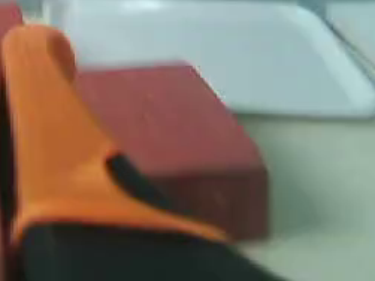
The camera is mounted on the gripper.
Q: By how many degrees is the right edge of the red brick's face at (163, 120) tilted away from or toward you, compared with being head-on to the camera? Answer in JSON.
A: {"direction": "away", "degrees": 8}
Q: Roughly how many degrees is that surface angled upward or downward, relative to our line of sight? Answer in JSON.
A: {"direction": "up", "degrees": 57}
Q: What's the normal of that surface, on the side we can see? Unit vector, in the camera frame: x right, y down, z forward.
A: (0.09, -0.82, -0.56)
